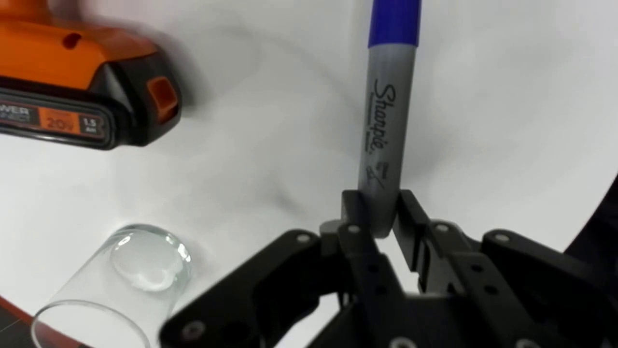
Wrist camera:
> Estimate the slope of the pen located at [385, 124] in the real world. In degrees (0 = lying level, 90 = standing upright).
13°
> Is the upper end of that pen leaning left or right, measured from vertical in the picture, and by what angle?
6° right
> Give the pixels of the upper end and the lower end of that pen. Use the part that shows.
[397, 0] and [374, 237]
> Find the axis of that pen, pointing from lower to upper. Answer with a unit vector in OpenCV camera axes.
(0.04, -0.96, -0.26)
